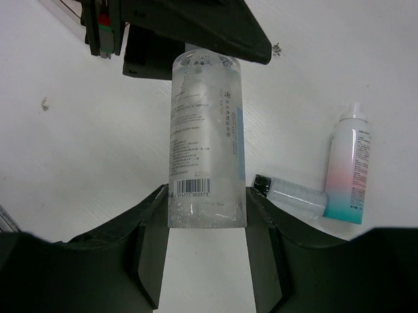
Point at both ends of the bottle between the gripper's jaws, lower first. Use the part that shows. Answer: (206, 228) and (209, 49)
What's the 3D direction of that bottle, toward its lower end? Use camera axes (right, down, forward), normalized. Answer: (-0.01, 0.97, -0.25)
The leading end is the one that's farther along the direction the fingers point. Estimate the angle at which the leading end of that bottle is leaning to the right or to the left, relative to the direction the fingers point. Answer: 1° to the right
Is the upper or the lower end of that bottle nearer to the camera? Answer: the lower end
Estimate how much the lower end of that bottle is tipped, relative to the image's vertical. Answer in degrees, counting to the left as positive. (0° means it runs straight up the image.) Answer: 1
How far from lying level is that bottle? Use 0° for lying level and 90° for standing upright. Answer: 5°
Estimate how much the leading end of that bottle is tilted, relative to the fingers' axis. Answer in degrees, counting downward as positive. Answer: -26
